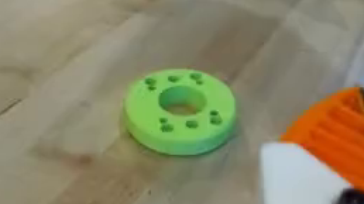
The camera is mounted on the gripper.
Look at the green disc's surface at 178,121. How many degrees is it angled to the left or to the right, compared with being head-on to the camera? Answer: 3° right
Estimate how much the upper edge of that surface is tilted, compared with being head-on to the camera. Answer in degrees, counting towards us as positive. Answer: -47
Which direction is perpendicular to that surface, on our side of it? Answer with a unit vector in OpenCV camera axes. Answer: x=0.04, y=-0.75, z=-0.66
